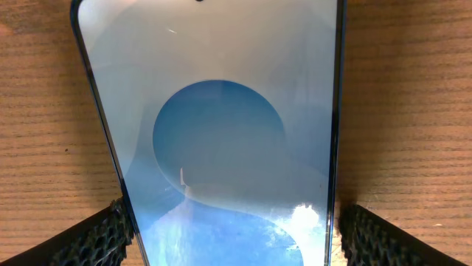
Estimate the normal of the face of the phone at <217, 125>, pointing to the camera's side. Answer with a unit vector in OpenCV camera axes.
(-0.05, 0.35, -0.94)

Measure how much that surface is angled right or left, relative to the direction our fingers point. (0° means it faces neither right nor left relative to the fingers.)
Left by 2 deg.

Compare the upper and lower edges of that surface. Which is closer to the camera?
Upper.

